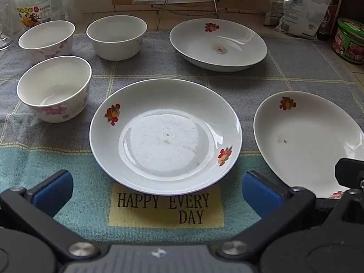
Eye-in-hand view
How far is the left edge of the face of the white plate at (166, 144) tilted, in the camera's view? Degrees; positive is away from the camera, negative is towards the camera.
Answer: -2
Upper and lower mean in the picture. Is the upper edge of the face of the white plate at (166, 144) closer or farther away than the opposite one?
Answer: farther away
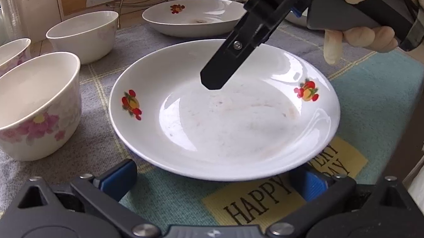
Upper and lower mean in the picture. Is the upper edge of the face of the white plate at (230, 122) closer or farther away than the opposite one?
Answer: farther away
